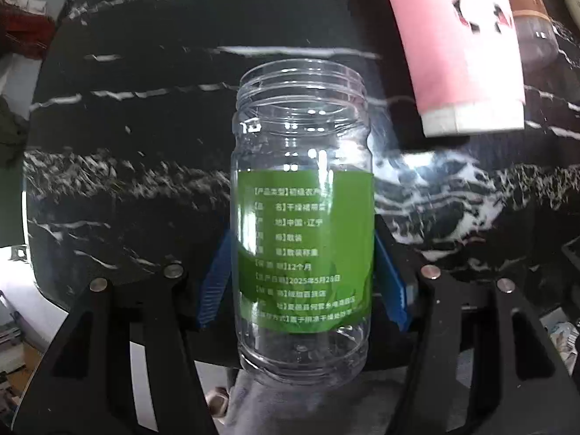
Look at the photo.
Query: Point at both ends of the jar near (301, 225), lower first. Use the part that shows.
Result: (301, 388) and (302, 59)
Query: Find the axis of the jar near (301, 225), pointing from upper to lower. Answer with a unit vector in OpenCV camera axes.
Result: [-0.01, 1.00, 0.09]
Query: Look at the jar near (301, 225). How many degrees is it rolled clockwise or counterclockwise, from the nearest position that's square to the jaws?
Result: 0 degrees
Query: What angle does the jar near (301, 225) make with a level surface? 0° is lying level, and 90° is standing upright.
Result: 3 degrees
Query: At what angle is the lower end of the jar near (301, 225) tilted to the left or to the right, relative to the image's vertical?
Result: 0 degrees
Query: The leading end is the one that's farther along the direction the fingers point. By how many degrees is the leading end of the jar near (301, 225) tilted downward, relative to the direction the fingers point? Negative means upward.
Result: -64
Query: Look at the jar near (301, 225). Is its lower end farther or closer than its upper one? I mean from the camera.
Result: Farther
